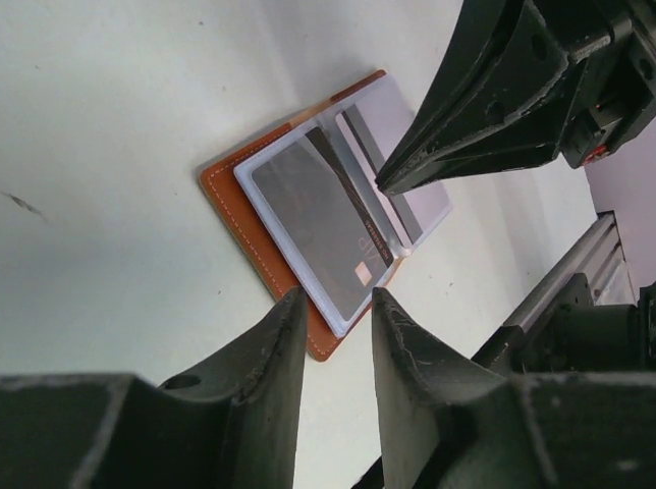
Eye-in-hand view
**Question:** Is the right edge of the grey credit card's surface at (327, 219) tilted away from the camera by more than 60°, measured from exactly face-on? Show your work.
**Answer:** Normal (right, down, forward): x=0.69, y=-0.18, z=-0.70
Result: no

